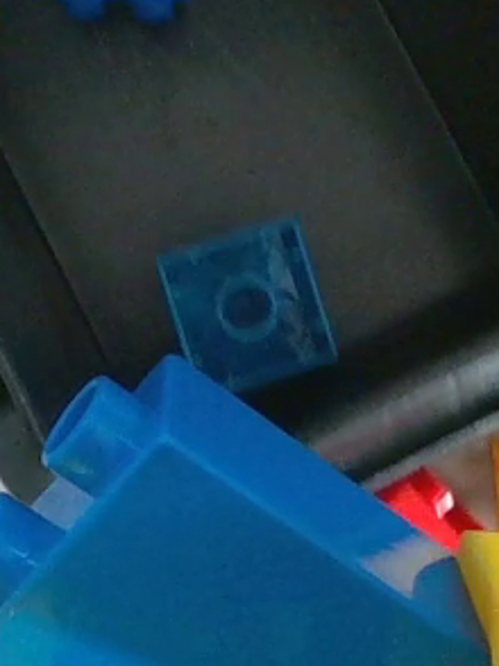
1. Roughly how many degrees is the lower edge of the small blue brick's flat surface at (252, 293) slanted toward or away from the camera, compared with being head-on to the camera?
2 degrees away from the camera
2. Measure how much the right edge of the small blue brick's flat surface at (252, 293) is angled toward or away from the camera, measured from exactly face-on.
0 degrees
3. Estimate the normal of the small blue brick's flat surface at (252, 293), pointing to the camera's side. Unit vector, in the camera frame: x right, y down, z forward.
[0.00, 0.09, -1.00]
